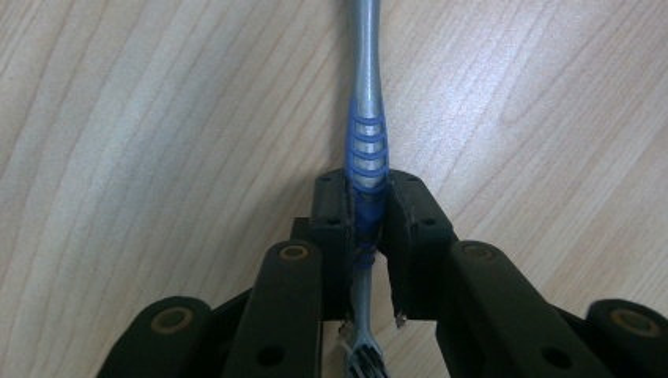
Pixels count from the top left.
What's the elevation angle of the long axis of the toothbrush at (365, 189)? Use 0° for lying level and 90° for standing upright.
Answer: 2°
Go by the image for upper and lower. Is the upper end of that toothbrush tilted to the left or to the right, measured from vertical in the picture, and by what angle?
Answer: 1° right
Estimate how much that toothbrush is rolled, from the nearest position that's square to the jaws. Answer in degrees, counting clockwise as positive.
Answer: 0
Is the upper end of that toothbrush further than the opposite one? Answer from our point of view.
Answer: no
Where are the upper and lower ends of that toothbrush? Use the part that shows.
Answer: (369, 0) and (360, 377)
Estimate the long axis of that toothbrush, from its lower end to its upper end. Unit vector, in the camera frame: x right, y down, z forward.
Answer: [0.01, -0.98, -0.18]
